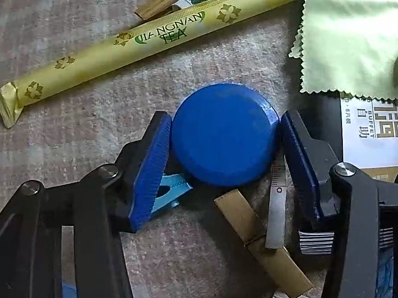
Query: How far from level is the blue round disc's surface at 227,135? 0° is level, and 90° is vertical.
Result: 5°
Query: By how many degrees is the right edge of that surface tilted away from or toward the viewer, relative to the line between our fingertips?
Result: 4° away
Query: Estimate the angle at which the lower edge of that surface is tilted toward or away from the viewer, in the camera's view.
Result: 17° toward
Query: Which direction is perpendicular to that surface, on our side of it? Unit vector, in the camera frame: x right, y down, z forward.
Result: x=-0.01, y=-0.24, z=-0.97
